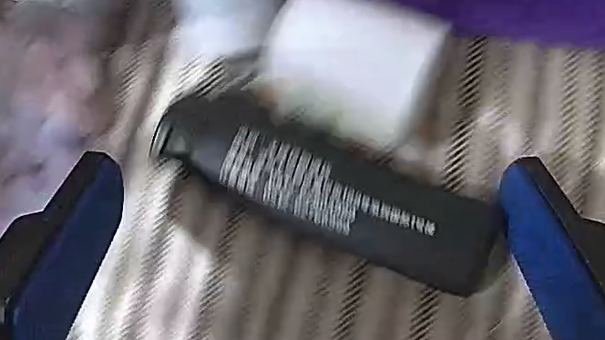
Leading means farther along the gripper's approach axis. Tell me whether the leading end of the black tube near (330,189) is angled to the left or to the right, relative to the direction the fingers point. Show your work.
Ends: left (170,101); right (495,267)
Axis, right to left (right, down, forward): [-0.85, -0.45, 0.26]
Fingers: [0.01, -0.51, 0.86]
Result: Left

